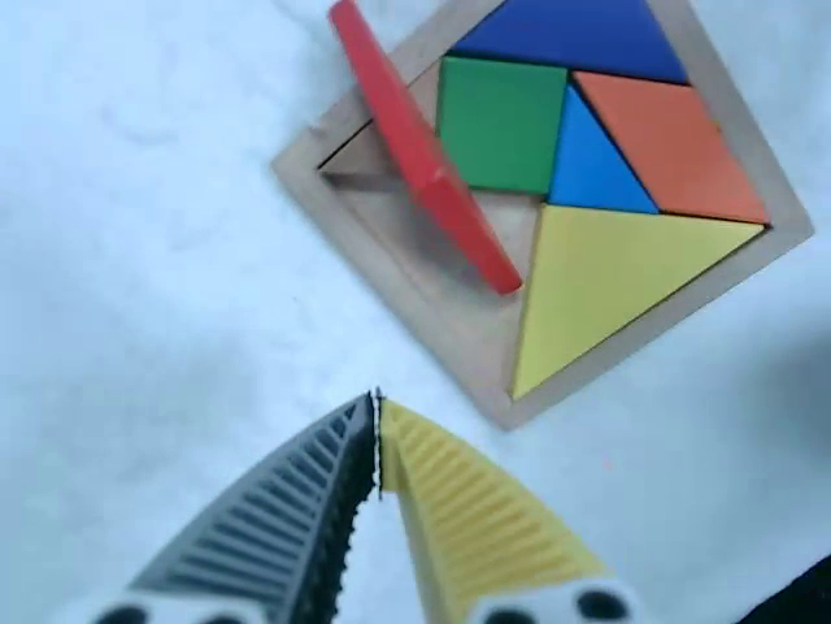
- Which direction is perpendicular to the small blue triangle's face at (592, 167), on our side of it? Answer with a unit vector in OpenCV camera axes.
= x=-0.01, y=0.41, z=-0.91
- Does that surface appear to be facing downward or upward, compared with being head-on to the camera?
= Downward.
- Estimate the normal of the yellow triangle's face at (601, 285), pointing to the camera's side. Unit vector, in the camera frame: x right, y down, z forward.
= x=-0.07, y=0.37, z=-0.93
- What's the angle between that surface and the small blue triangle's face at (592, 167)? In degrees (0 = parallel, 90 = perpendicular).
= 4°.
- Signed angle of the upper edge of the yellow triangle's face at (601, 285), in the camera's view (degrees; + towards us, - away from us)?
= 20
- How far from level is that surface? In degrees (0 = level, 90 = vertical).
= 2°.
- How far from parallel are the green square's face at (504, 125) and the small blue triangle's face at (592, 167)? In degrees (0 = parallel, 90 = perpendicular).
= 5°.
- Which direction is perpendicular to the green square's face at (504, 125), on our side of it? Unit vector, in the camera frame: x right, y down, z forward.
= x=-0.04, y=0.33, z=-0.94
